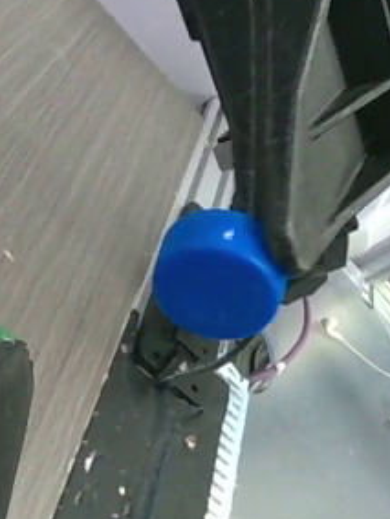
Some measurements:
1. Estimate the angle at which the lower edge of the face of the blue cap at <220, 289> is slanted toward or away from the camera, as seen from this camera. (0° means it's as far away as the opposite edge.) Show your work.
Normal (right, down, forward): x=-0.20, y=0.62, z=-0.76
Result: Away from the camera by 41 degrees
